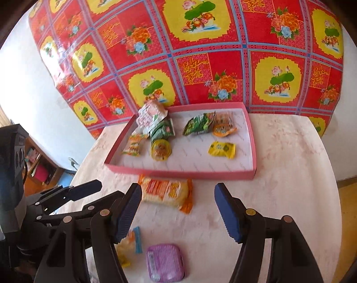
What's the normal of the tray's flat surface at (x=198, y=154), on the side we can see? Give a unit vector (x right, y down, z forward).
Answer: [-0.28, -0.67, -0.69]
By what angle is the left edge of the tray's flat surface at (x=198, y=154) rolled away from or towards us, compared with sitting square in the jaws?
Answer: Away by 16 degrees
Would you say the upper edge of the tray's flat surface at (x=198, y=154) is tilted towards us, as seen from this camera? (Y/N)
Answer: N
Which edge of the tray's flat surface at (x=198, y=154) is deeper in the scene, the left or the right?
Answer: Left
